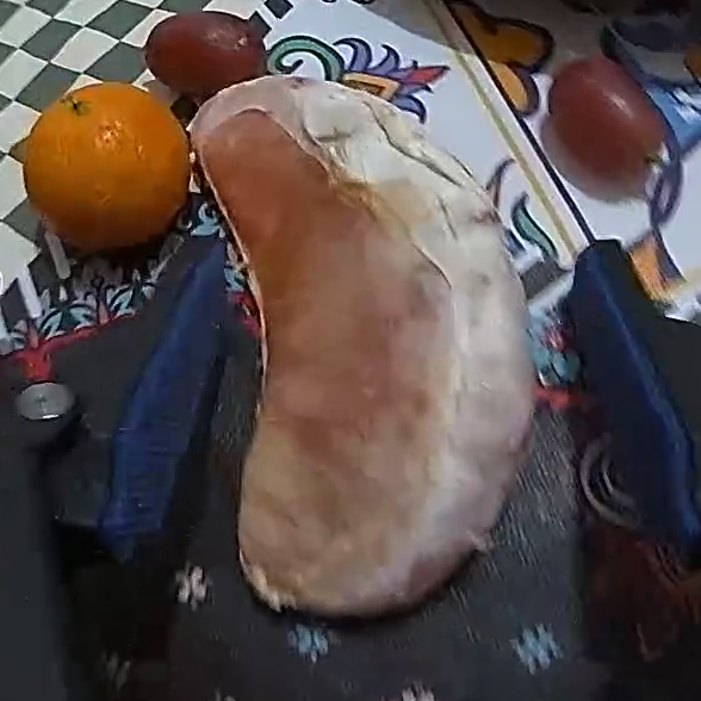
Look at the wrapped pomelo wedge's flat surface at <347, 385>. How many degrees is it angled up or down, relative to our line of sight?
11° up.

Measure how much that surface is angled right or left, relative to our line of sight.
30° left.

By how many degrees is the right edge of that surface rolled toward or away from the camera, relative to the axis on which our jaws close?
27° toward.

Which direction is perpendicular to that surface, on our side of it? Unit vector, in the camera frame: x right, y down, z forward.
(-0.49, -0.21, -0.85)

